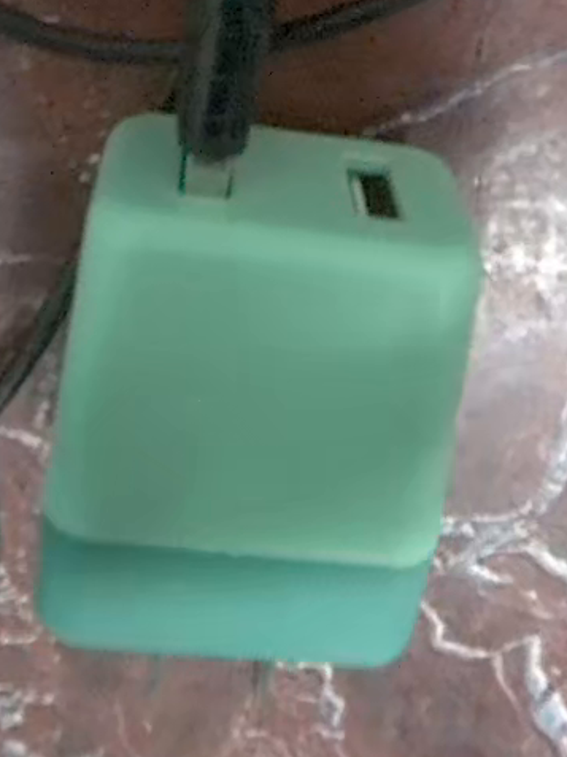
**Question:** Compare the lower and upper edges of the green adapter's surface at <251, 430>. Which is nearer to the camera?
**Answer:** Upper.

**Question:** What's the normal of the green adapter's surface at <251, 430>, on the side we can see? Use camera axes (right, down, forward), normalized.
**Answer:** x=0.06, y=0.55, z=-0.83

